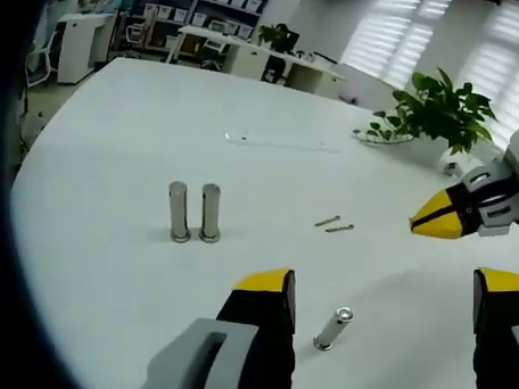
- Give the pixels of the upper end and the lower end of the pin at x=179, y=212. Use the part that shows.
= x=178, y=181 and x=183, y=242
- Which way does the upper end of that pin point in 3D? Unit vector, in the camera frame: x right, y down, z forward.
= x=0.16, y=-0.80, z=-0.57
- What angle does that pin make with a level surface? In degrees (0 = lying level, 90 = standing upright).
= 87°
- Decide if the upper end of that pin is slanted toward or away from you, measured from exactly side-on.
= Toward
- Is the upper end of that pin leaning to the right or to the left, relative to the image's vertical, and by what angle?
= Left by 5°
